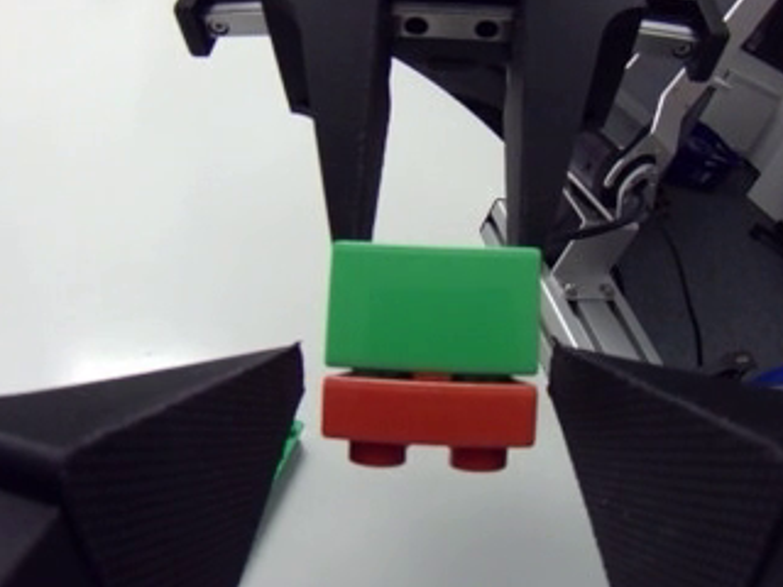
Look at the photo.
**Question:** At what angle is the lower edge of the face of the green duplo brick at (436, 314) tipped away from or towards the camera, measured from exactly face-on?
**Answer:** 0°

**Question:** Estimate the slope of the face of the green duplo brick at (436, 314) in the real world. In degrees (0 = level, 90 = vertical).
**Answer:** 46°

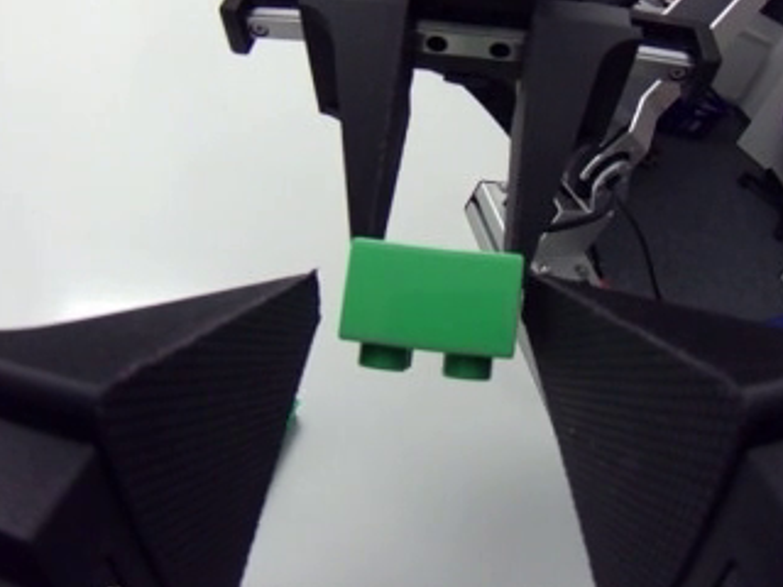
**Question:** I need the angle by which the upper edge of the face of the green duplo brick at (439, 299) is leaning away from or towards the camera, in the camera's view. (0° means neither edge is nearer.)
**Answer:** 2° away from the camera

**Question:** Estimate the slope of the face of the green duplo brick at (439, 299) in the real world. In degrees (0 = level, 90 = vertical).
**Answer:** 42°

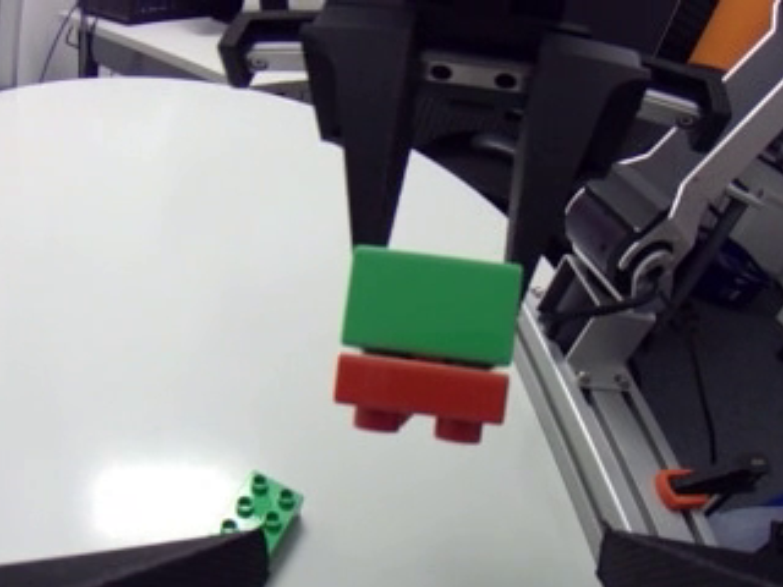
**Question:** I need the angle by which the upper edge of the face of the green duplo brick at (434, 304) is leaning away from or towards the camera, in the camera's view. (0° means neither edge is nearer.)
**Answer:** 6° away from the camera

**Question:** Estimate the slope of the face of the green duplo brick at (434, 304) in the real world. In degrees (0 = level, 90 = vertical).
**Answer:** 52°

